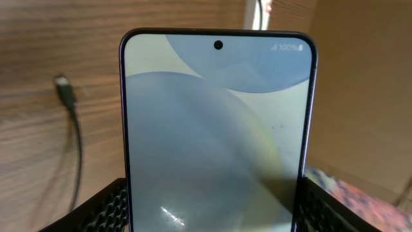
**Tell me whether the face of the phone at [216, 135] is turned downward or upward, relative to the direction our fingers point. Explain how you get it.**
Normal (right, down, forward): [-0.01, 0.19, -0.98]
Fingers: [0.01, -0.44, 0.90]
Result: up

